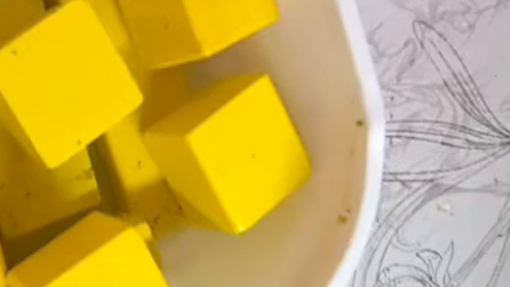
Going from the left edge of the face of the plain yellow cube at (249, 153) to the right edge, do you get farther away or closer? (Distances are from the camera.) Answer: Farther away.
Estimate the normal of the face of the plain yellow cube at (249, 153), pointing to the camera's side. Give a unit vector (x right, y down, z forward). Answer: [0.50, 0.07, -0.86]
